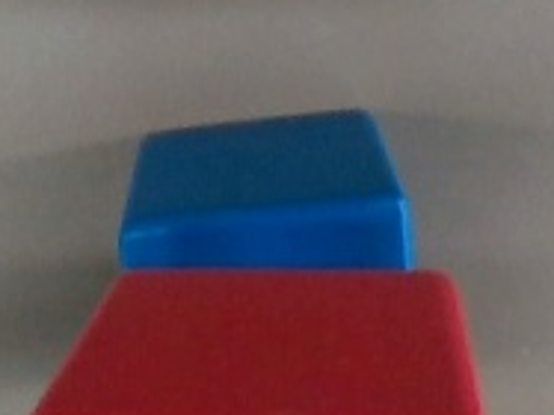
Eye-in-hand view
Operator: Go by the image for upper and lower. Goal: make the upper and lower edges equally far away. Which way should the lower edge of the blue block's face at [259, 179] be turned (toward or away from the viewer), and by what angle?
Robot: Turn it 66 degrees away from the viewer
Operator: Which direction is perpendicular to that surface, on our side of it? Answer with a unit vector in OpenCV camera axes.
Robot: (-0.09, -0.90, -0.43)
